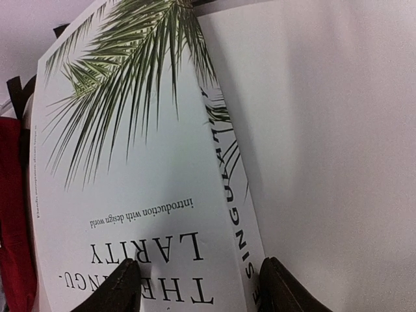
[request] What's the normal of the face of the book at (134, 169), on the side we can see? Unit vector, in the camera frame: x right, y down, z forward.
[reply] [-0.41, -0.13, -0.90]
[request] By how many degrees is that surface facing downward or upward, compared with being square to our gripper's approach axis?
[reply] 35° up
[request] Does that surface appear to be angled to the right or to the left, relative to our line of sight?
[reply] left
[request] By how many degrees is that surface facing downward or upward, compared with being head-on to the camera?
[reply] 6° up
